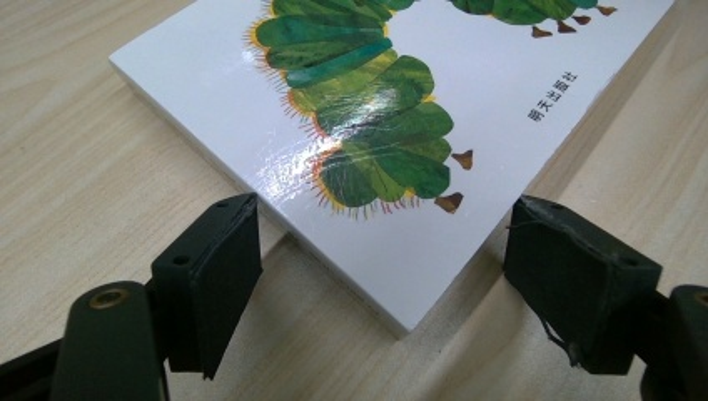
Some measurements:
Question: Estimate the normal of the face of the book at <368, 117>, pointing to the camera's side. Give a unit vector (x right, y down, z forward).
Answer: [0.03, -0.39, -0.92]

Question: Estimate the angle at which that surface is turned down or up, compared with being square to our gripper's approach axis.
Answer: 42 degrees up

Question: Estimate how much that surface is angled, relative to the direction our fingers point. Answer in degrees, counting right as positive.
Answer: 2

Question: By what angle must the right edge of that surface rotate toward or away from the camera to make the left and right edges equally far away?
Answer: turn it 4 degrees toward the camera

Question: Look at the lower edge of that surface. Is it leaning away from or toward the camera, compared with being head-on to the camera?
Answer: toward the camera

